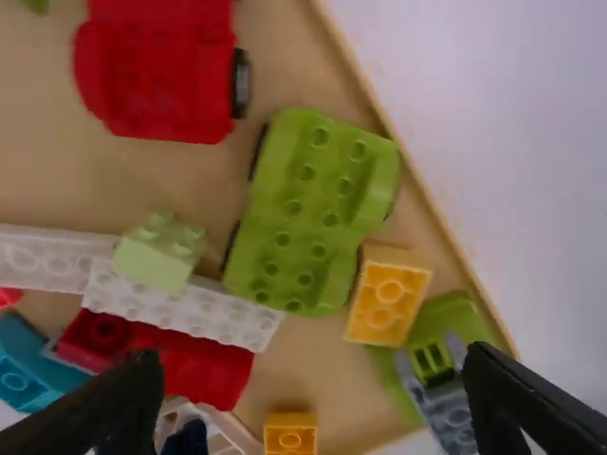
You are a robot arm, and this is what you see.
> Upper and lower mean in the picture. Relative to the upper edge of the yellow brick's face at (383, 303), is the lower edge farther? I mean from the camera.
yes
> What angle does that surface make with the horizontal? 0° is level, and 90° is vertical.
5°
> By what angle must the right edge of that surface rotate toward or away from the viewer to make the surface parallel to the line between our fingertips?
turn it 3° toward the viewer
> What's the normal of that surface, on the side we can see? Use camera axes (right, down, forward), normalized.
(0.02, 0.35, -0.94)
